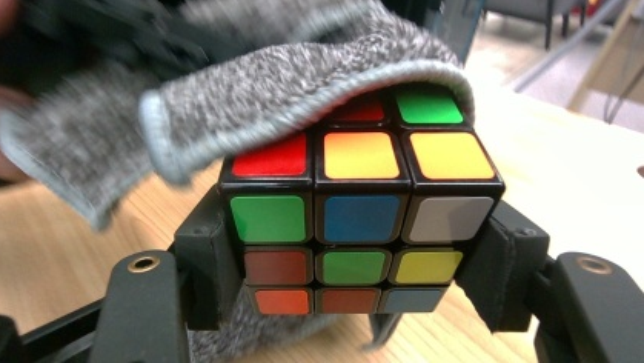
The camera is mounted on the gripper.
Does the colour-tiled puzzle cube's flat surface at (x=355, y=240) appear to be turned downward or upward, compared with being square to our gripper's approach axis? downward
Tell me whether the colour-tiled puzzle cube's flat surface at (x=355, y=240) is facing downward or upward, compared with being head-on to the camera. downward
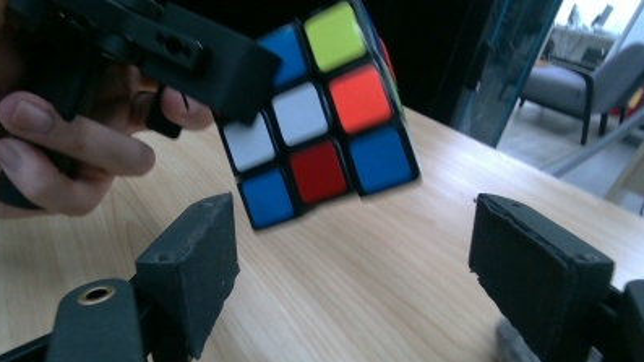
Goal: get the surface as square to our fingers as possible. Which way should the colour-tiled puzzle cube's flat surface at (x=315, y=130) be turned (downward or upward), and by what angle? turn it downward by 4°
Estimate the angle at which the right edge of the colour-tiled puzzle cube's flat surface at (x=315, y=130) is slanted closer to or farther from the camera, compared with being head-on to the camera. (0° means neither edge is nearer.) closer to the camera by 10°
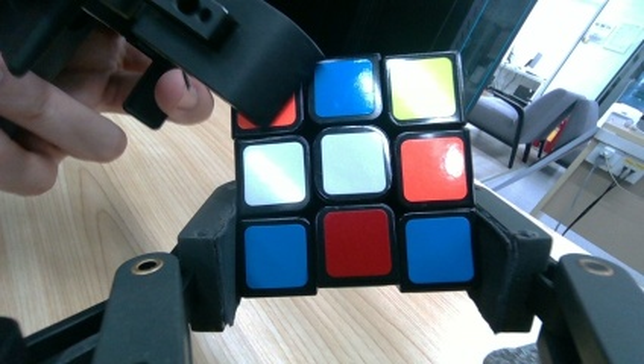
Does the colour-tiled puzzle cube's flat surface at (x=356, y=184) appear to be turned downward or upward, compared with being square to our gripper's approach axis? upward
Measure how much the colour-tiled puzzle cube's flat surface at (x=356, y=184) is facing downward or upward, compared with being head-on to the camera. upward by 1°
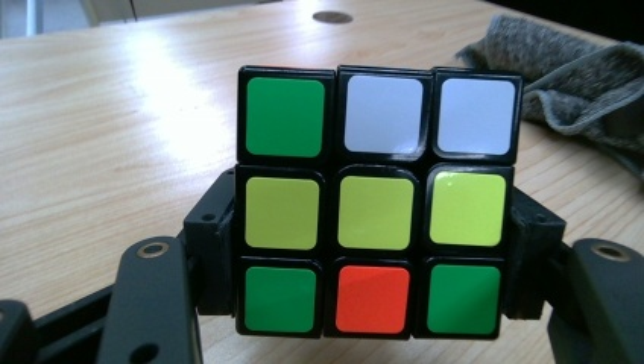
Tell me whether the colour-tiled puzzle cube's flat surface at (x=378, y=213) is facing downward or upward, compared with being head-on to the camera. downward
